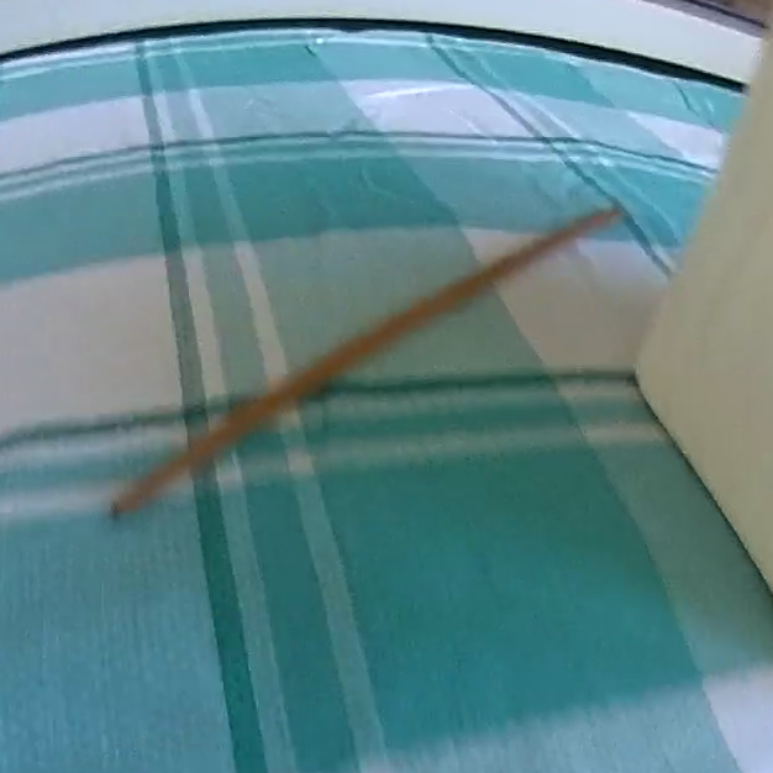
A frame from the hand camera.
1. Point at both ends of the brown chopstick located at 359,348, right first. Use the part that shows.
620,209 and 112,514
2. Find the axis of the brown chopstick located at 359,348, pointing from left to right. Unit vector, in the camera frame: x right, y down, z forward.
(0.63, -0.43, 0.64)
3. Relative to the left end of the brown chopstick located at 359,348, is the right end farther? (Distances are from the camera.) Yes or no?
yes
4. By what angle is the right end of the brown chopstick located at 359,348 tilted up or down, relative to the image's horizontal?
up by 31°
